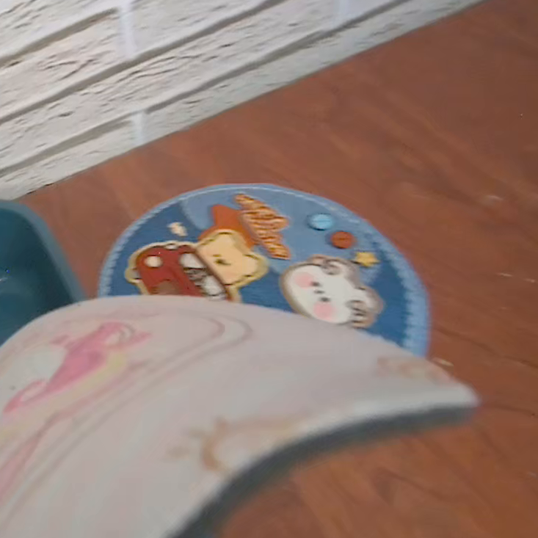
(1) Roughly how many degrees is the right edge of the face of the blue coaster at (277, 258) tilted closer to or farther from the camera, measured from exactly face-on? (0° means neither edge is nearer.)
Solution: farther by 7°
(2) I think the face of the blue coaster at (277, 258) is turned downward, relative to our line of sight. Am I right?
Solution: nope
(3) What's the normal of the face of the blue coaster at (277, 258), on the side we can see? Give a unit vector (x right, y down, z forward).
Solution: x=0.09, y=-0.58, z=-0.81
